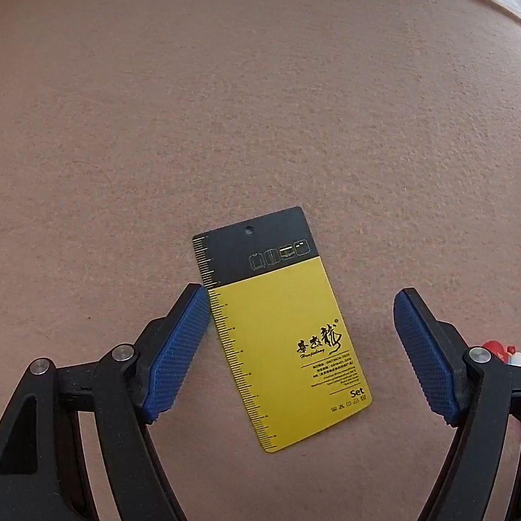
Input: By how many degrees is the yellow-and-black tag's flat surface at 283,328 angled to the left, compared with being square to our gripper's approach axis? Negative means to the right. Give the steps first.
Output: Normal (right, down, forward): x=0.05, y=-0.17, z=-0.98
Fingers: x=0.11, y=-0.43, z=0.90
Result: -12
